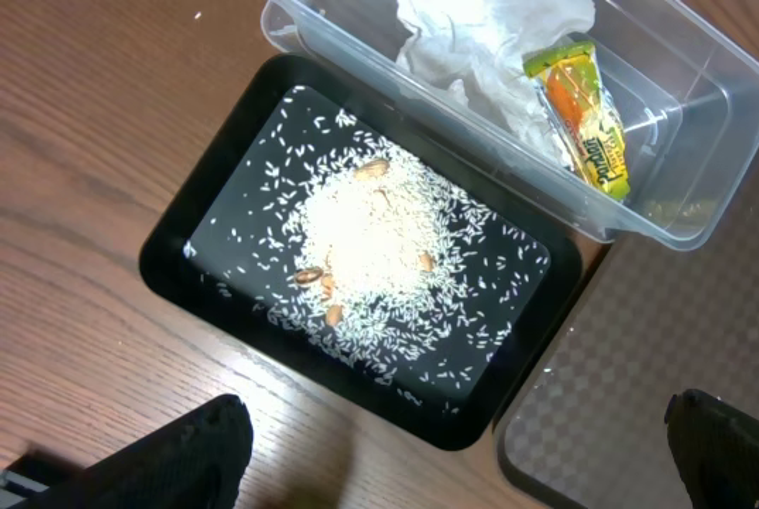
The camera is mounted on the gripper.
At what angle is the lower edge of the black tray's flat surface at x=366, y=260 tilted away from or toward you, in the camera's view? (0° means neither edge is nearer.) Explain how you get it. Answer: Normal (right, down, forward): [0.02, 0.07, -1.00]
Result: away from me by 5°
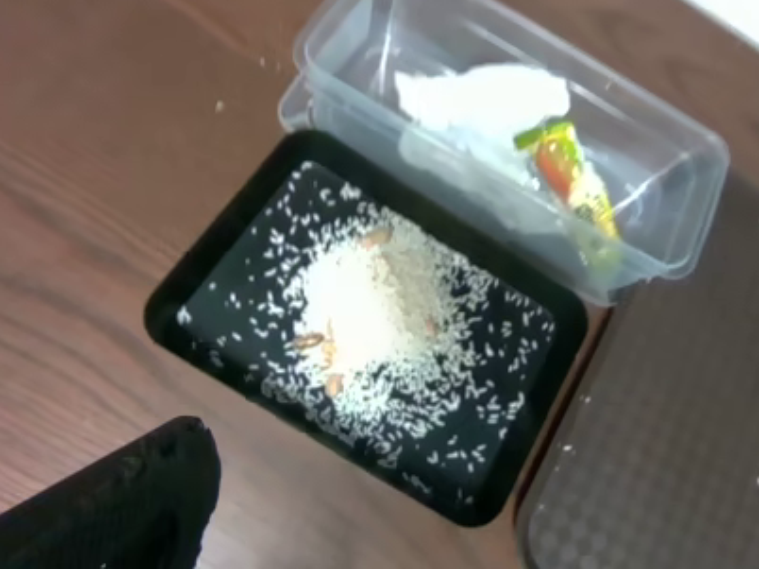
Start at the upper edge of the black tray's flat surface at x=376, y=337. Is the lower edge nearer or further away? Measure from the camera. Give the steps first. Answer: Normal (right, down, forward): [0.11, -0.25, -0.96]
Result: nearer
